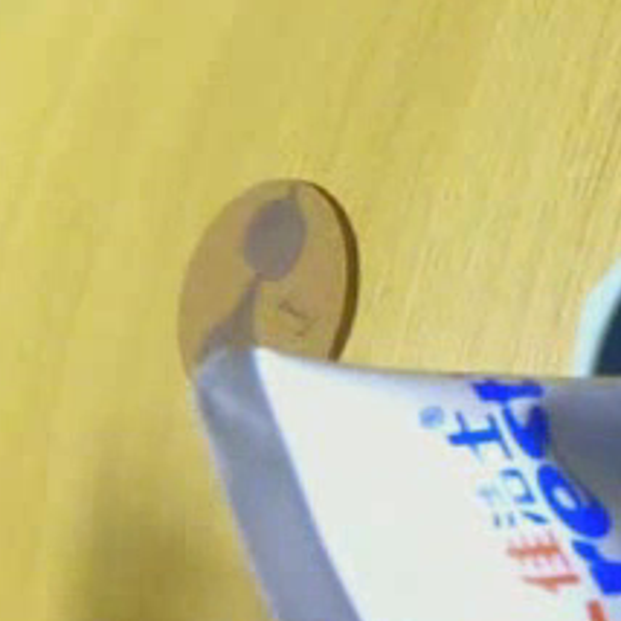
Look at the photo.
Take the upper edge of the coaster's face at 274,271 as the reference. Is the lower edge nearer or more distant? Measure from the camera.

Nearer.

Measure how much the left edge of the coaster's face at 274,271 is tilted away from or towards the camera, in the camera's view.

47° away from the camera.

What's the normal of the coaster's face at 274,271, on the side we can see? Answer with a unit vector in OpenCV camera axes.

x=-0.69, y=-0.18, z=-0.70

